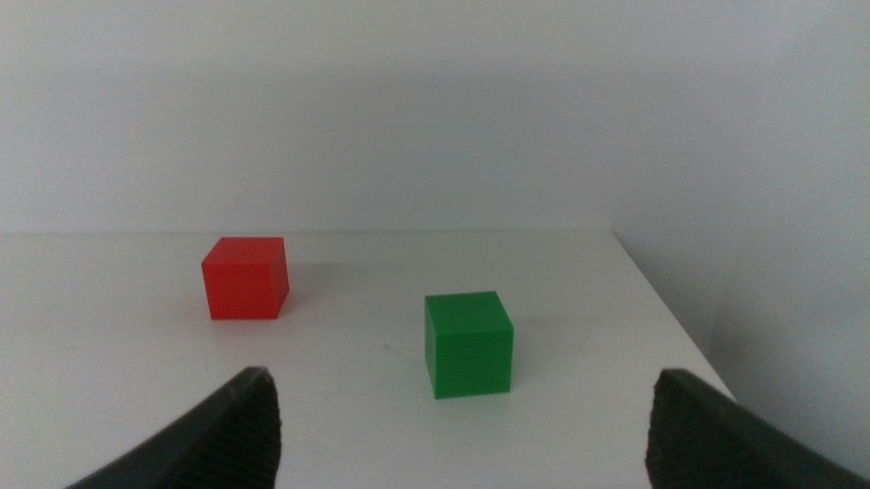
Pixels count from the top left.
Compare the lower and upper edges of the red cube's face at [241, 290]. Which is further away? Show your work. Normal (right, down, forward): (0.05, 0.43, -0.90)
Result: the lower edge
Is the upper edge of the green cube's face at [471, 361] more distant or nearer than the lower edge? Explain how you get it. Normal (right, down, forward): (0.15, 0.45, -0.88)
Result: nearer
